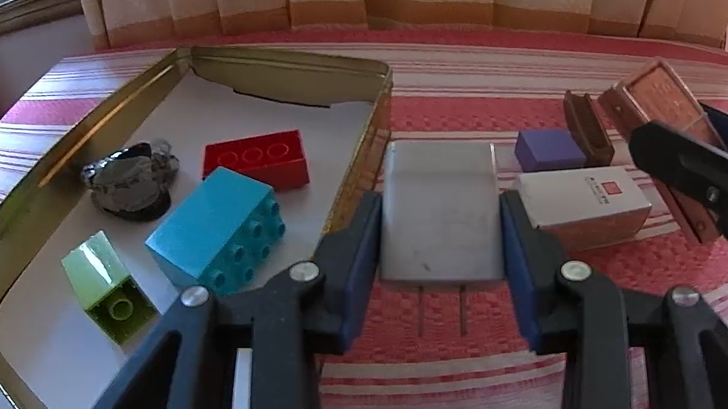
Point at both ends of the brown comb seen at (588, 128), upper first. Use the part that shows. (569, 88) and (605, 167)
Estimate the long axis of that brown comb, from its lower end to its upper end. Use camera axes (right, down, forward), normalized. [0.22, -0.71, 0.67]
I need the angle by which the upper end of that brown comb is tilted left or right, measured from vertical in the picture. 25 degrees left
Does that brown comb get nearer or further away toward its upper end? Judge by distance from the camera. Further away
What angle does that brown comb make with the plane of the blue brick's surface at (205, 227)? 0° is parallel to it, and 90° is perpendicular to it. 0 degrees
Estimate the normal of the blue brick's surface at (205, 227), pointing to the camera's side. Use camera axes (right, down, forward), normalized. [-0.04, -0.68, -0.73]
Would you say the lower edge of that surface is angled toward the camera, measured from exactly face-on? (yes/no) Yes
